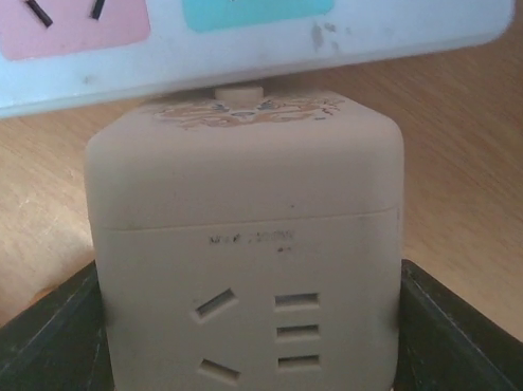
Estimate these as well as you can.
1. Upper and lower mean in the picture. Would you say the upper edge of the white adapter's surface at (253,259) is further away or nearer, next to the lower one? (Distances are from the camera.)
nearer
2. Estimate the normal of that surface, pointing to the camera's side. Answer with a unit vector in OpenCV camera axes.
x=0.02, y=0.37, z=-0.93
